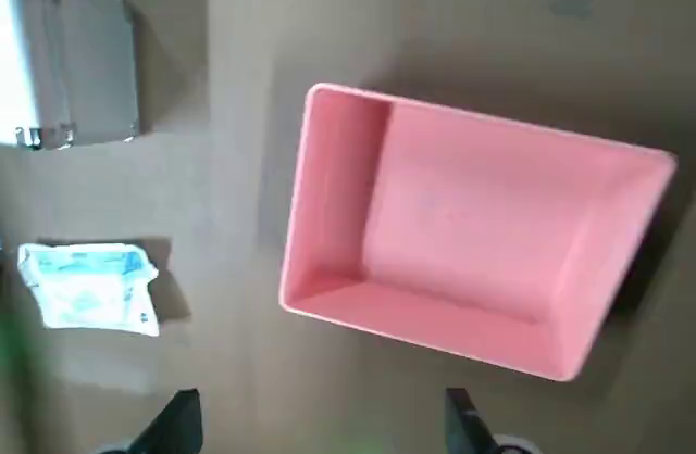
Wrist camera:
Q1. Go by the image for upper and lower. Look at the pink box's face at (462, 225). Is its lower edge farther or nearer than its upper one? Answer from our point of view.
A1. Farther.

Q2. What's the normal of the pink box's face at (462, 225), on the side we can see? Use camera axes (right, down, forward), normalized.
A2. [-0.18, 0.29, -0.94]

